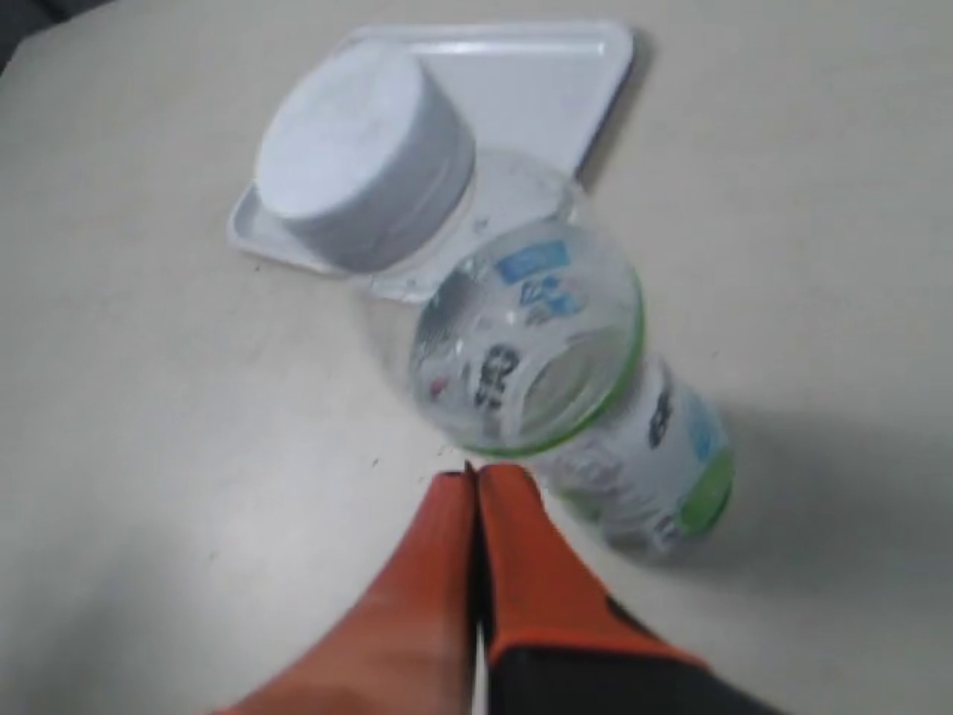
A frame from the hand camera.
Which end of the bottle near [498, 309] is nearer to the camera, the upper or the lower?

the upper end

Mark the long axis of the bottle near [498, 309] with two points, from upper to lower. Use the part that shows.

[301, 82] and [696, 537]

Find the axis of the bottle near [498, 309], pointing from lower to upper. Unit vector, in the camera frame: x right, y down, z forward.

(-0.50, -0.50, -0.71)

